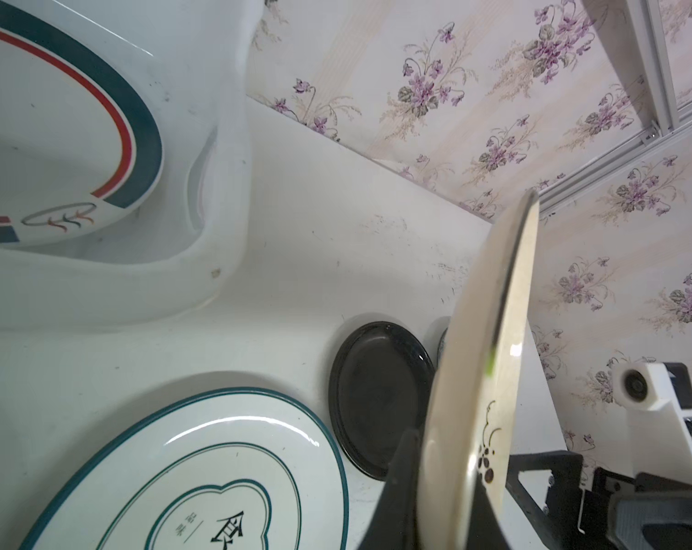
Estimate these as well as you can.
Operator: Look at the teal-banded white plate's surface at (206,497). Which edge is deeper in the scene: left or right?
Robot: right
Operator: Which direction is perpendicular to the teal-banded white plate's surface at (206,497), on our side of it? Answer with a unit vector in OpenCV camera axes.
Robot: (0.54, -0.37, -0.76)
